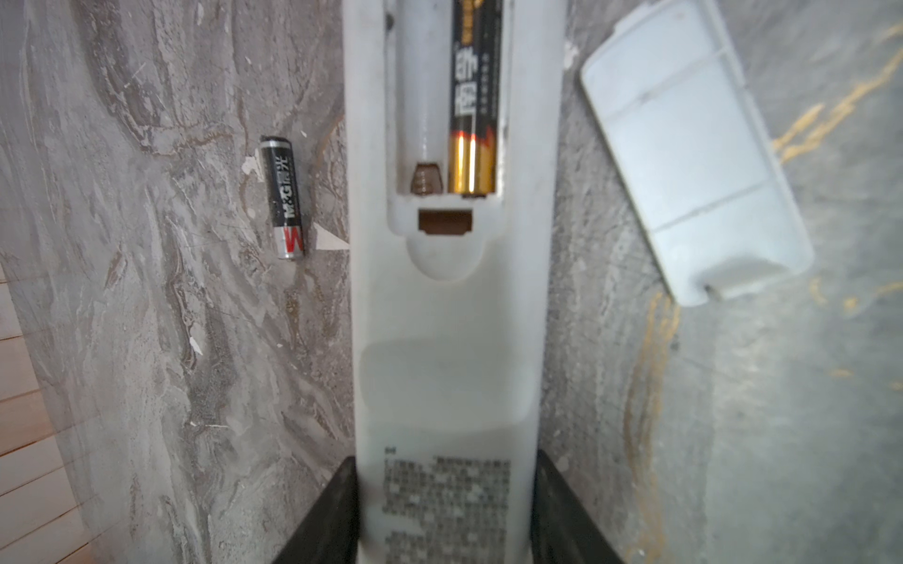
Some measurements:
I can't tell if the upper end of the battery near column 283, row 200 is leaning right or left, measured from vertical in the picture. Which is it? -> Left.
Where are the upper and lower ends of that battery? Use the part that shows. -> column 273, row 136 and column 293, row 258
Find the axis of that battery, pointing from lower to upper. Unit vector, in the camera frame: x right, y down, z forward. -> [-0.06, -0.98, -0.19]
